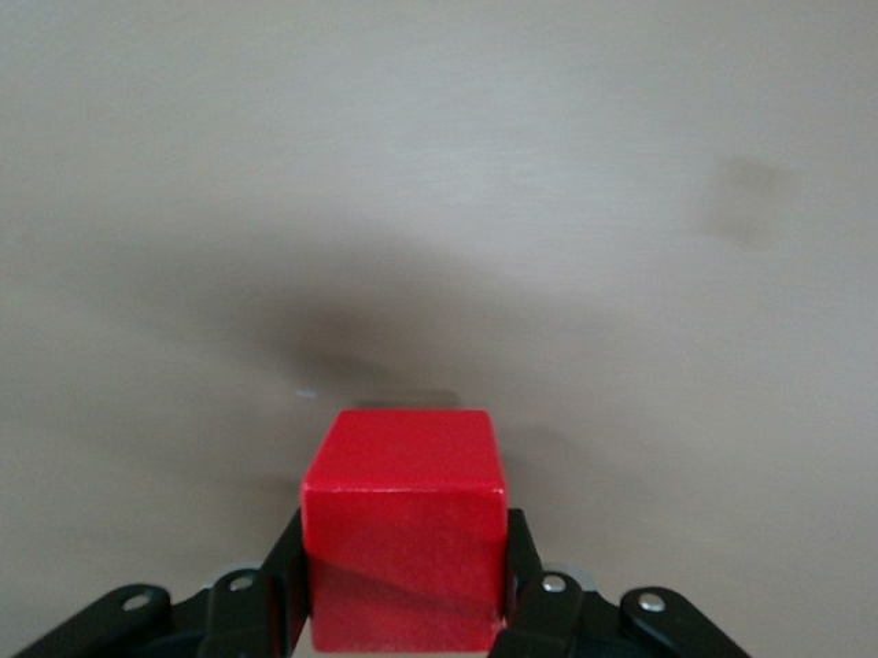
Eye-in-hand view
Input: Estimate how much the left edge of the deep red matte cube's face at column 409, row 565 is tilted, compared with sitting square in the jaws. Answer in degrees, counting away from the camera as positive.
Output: -2
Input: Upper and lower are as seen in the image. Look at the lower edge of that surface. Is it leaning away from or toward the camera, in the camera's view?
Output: Away from the camera.
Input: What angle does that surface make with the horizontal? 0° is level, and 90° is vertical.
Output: 1 degree.
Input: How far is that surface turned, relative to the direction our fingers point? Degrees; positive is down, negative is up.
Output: 6
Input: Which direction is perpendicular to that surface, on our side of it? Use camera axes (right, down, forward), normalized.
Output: x=0.03, y=0.18, z=-0.98
